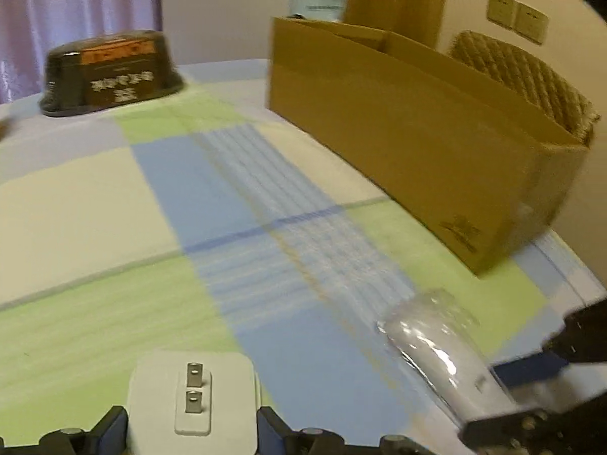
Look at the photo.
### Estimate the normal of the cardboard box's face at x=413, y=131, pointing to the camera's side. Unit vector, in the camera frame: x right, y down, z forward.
[-0.79, 0.27, -0.55]

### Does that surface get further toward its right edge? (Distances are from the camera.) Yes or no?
no

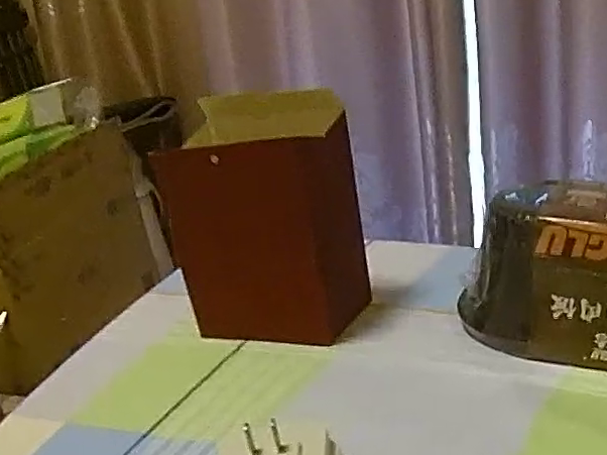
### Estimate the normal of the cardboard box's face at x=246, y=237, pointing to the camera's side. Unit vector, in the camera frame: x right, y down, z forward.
[-0.41, 0.40, -0.82]

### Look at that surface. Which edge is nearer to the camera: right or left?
right

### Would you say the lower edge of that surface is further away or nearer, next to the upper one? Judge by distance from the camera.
further away

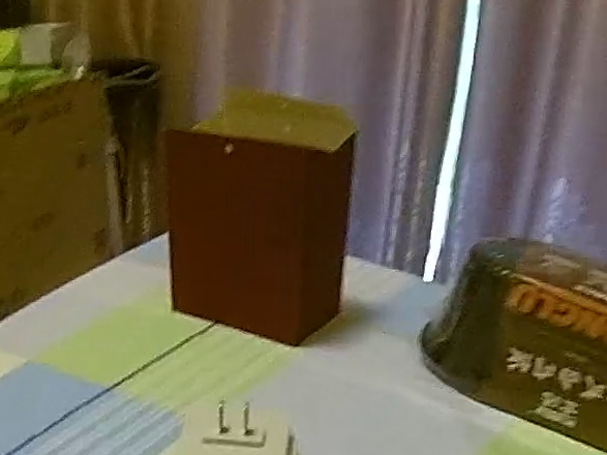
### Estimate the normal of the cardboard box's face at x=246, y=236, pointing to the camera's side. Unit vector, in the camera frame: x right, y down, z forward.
[-0.44, 0.30, -0.84]

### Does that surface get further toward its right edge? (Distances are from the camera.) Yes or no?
no

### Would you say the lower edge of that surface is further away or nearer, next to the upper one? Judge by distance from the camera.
further away

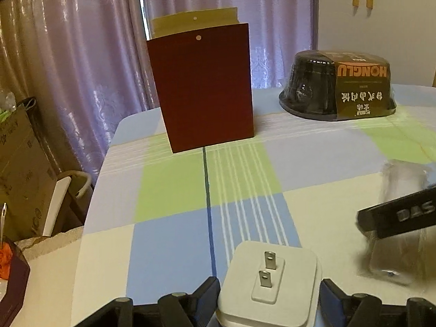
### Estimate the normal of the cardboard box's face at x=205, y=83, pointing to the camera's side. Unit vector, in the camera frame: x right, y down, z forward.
[0.20, 0.58, -0.79]

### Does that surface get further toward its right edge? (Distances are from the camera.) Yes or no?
yes

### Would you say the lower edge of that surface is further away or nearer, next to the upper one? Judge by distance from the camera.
further away

